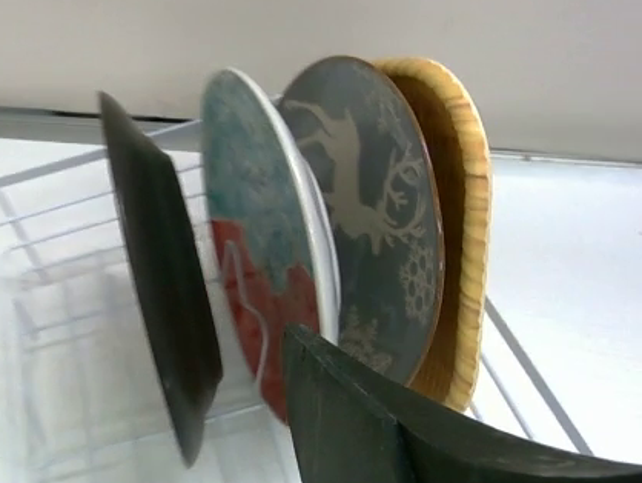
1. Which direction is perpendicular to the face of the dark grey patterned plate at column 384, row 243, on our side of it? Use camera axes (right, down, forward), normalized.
[-0.89, 0.05, -0.45]
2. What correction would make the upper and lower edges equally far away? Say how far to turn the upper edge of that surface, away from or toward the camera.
Turn it away from the camera by 5 deg.
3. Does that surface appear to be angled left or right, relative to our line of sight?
Left.
